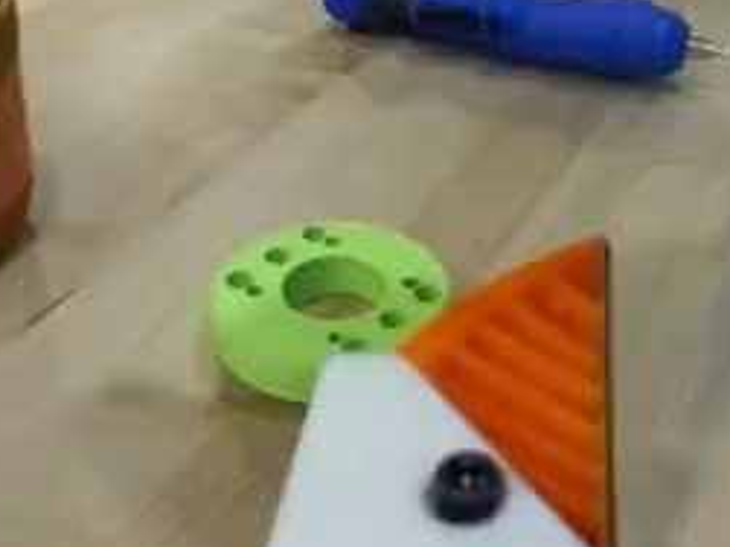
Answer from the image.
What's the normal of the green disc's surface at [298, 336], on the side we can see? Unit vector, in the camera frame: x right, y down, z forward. [-0.03, -0.78, -0.63]
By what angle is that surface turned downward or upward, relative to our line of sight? Up by 48 deg.
